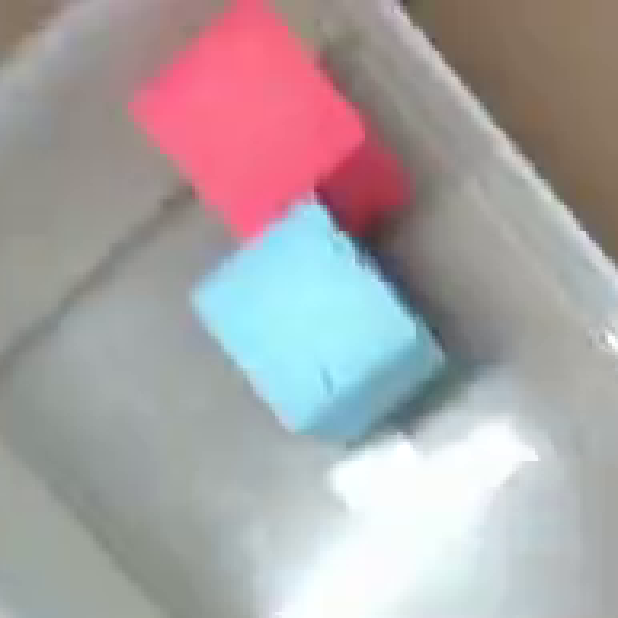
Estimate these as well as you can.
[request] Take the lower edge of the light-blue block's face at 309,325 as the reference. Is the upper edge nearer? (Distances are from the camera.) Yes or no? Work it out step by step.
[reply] Normal (right, down, forward): (-0.29, -0.17, -0.94)
Result: No.
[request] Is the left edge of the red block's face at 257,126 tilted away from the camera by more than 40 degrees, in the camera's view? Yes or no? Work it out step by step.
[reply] Normal (right, down, forward): (-0.30, -0.17, -0.94)
Result: No.
